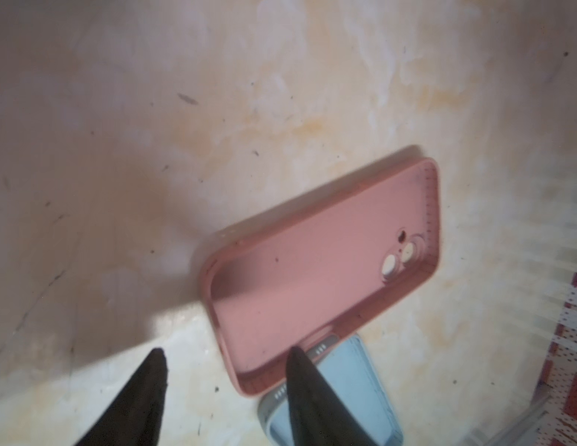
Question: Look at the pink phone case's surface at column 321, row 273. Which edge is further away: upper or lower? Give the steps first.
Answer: Normal (right, down, forward): (0.60, 0.22, -0.77)
Result: lower

